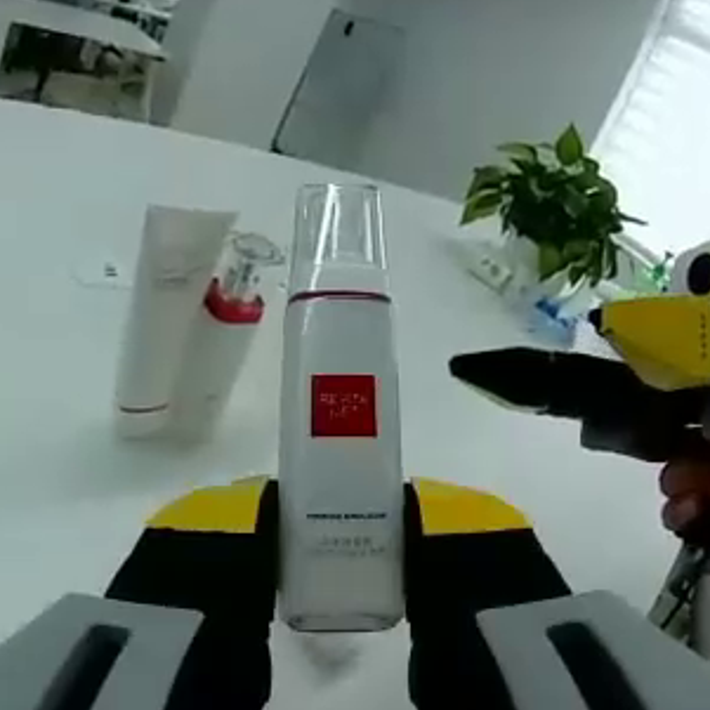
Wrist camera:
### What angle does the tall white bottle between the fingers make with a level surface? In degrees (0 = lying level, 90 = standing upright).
28 deg.

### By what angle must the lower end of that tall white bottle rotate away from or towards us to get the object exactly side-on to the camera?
Turn it away from us by 22 deg.

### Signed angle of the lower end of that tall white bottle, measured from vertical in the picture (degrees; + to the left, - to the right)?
0

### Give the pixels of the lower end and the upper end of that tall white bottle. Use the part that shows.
x=341, y=631 and x=337, y=185

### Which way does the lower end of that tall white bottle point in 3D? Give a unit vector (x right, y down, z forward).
(0.02, 0.91, -0.40)

